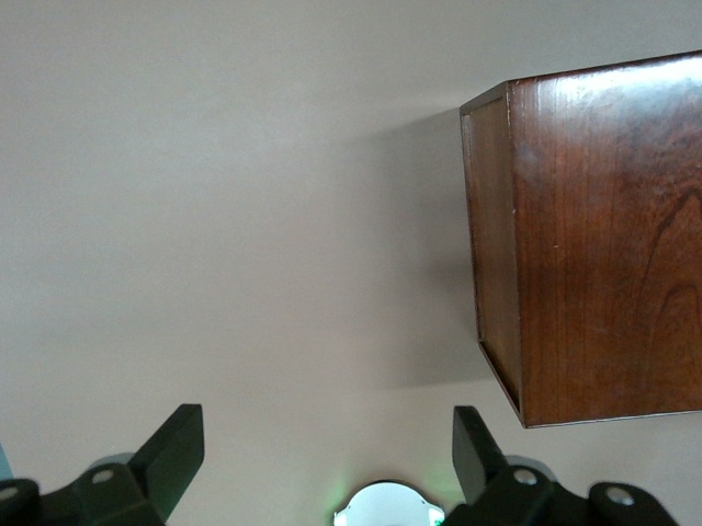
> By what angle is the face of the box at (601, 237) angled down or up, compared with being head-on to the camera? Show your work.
Normal (right, down, forward): [-0.06, 0.24, -0.97]
Result: down by 12°
